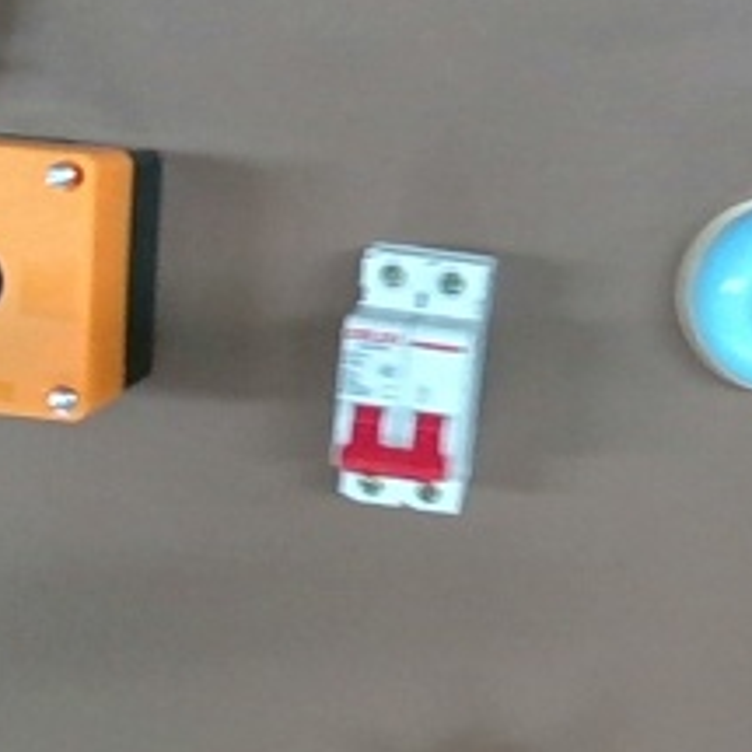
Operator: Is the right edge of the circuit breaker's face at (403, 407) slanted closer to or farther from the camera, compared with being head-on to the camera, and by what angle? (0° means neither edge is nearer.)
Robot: 8° closer.
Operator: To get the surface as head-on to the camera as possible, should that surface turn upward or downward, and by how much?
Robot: Turn it 8° up.
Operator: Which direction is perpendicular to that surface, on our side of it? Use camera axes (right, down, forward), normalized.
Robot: x=-0.15, y=0.11, z=-0.98
